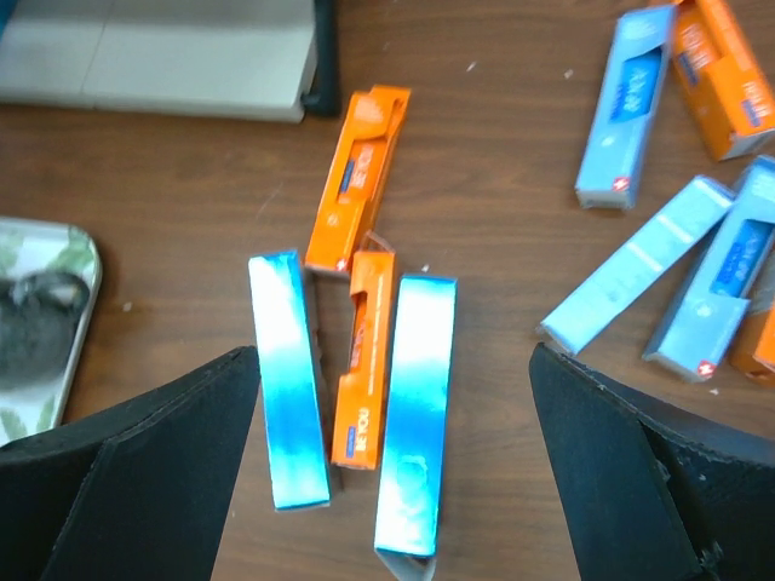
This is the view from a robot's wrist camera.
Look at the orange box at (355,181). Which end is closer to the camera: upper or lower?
the lower end

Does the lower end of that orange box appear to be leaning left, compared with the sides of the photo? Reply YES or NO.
YES

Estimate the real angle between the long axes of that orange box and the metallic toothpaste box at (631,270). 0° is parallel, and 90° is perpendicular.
34 deg

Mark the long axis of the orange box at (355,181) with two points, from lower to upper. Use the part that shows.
(325,273) and (387,81)

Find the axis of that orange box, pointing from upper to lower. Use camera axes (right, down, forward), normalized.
(-0.26, 0.93, -0.25)

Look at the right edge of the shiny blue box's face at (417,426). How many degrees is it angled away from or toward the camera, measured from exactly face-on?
toward the camera by 4 deg

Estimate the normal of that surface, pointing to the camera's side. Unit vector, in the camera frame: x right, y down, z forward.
(-0.14, -0.23, -0.96)

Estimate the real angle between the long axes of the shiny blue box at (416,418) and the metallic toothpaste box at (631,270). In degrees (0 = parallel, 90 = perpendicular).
42 deg

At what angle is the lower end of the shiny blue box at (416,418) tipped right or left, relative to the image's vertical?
left by 5 deg

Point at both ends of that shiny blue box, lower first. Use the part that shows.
(401,580) and (429,276)

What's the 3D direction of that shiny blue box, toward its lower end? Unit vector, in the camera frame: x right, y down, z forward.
(-0.11, 0.97, -0.22)

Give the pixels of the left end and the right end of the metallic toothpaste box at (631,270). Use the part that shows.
(553,344) and (720,184)

